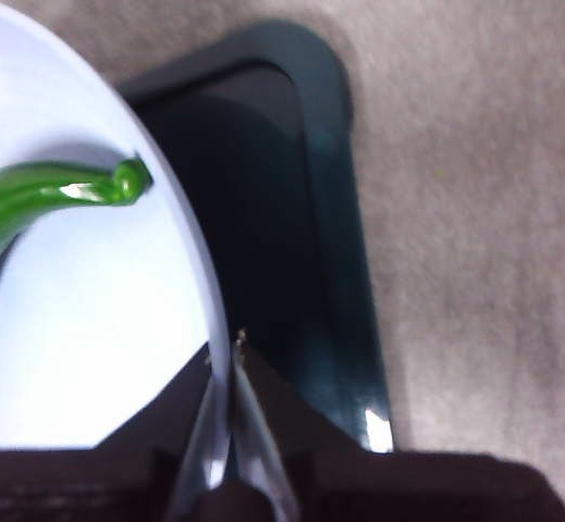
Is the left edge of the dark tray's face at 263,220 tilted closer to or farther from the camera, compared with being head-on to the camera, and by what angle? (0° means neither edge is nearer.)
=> 26 degrees farther
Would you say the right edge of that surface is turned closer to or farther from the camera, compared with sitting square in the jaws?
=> closer
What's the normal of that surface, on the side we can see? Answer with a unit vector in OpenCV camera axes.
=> x=-0.41, y=0.06, z=-0.91
